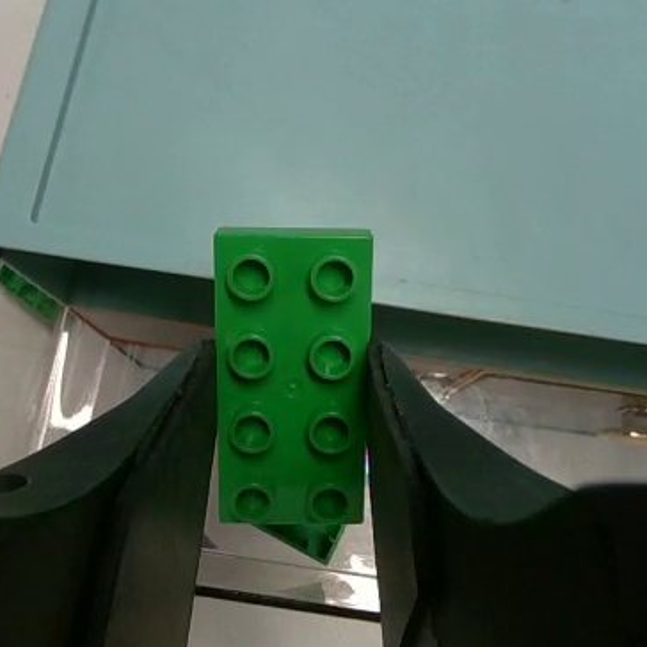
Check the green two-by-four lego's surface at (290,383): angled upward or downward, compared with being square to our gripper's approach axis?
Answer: upward
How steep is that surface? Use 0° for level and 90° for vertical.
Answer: 23 degrees
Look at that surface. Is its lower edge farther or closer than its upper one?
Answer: farther
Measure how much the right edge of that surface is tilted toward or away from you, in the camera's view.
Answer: away from me by 2 degrees
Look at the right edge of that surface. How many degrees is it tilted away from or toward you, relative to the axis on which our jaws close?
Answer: away from me by 5 degrees
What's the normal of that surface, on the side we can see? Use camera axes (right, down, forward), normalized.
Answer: (0.09, 0.18, -0.98)
